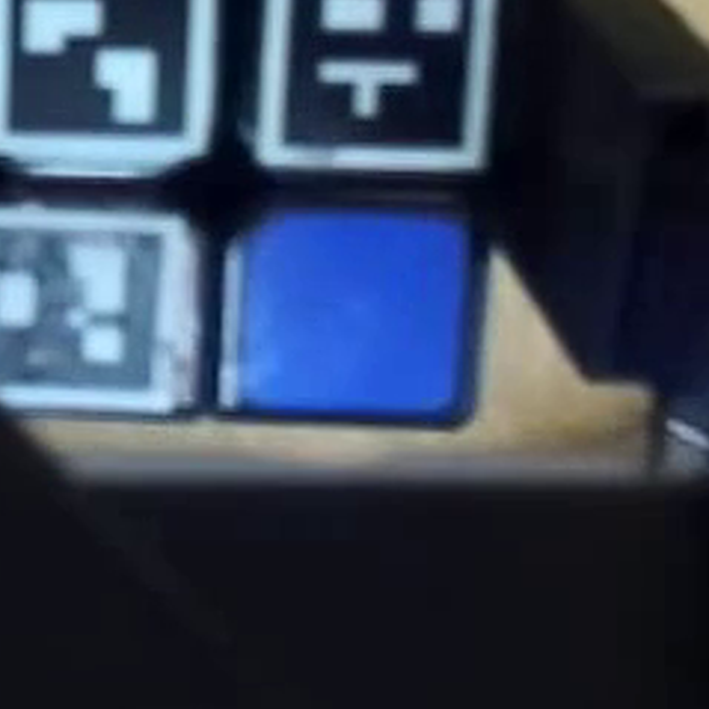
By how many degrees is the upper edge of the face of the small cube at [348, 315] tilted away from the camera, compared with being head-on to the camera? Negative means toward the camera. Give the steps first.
Normal (right, down, forward): [0.26, 0.47, -0.84]
Result: -28
